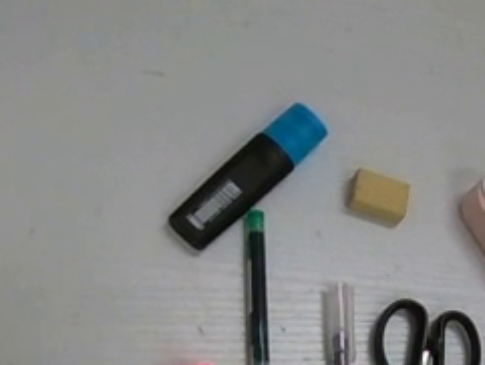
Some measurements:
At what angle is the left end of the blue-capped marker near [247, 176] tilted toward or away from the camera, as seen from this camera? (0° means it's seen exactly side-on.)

27° toward

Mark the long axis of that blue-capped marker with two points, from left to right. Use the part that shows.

[180, 237] and [316, 115]

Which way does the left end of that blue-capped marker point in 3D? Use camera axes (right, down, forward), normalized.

(-0.67, 0.60, -0.44)

